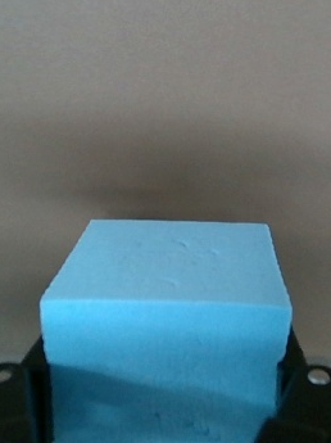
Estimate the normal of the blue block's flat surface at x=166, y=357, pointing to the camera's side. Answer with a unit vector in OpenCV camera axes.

x=-0.04, y=0.38, z=-0.92

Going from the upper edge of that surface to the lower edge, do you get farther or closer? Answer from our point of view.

Farther.

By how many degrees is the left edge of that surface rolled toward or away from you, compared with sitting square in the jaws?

2° toward me.

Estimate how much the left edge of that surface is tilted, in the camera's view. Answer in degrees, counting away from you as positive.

3

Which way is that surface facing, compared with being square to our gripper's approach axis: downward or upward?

Downward.

